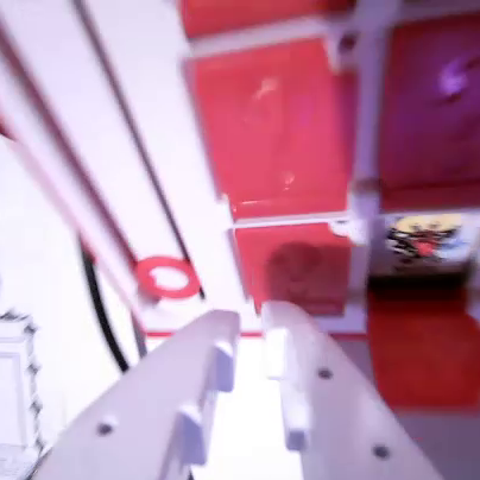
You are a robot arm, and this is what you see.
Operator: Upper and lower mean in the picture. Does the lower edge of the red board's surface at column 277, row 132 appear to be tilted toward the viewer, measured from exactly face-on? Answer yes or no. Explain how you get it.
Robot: Normal (right, down, forward): (-0.07, 0.74, -0.67)
Result: no
